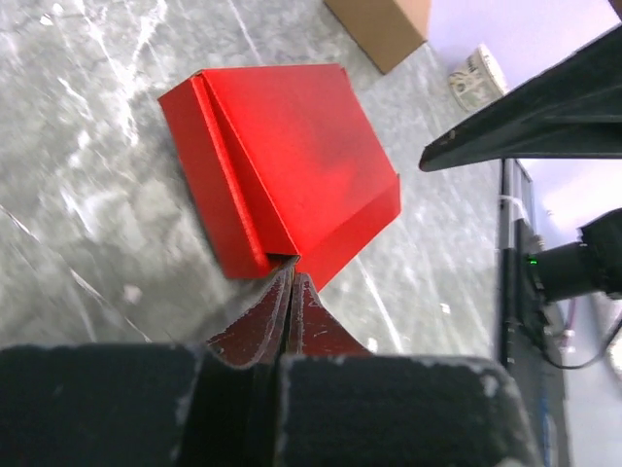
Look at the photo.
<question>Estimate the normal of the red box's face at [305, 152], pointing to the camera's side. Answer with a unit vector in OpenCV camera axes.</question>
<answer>x=0.71, y=-0.31, z=-0.63</answer>
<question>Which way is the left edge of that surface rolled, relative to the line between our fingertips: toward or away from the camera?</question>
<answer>toward</answer>
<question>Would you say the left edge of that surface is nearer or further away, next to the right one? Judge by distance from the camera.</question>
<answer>nearer</answer>
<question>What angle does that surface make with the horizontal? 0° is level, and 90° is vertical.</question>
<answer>4 degrees</answer>
